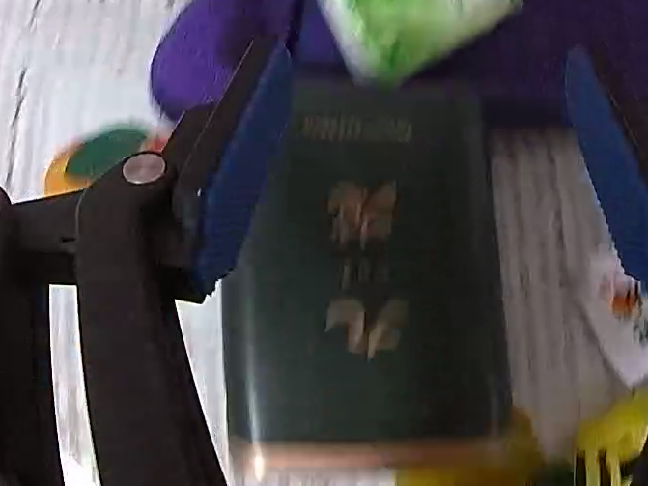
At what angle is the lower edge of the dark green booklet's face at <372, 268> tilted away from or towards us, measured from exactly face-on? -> 0°
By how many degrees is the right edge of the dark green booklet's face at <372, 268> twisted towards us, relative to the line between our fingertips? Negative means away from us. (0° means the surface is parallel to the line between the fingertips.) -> -9
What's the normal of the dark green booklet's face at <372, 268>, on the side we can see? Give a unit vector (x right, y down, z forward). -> [0.00, -0.04, -1.00]
